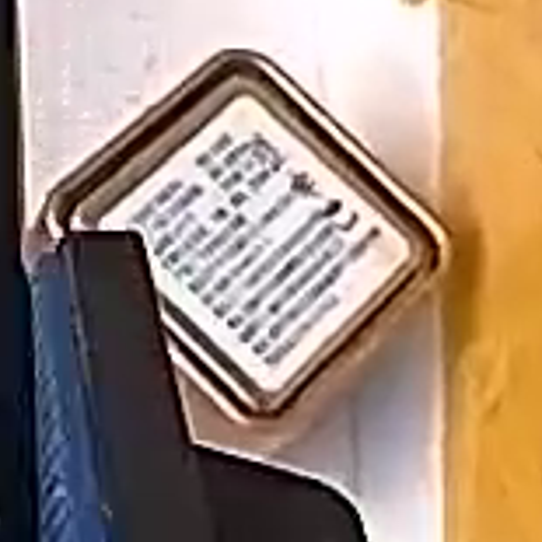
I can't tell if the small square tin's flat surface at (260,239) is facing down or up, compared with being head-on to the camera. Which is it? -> Up.
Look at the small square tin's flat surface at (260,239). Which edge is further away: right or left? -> Right.
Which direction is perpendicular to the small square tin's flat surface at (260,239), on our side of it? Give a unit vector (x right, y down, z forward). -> (0.33, -0.43, -0.84)
